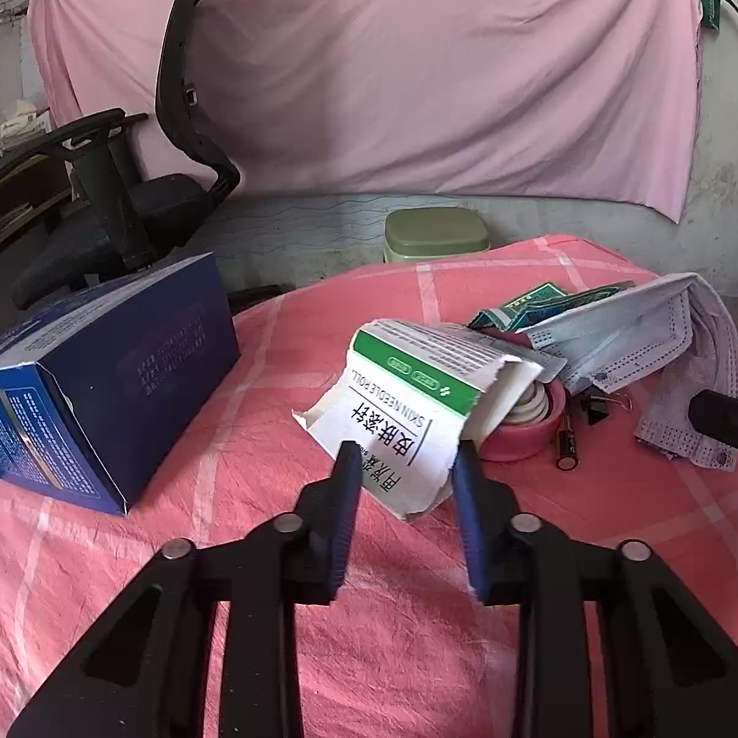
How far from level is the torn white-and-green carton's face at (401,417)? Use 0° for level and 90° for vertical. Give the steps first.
Normal (right, down, forward): (-0.59, -0.27, -0.76)
Up: (-0.09, -0.76, -0.64)
Result: 41°.
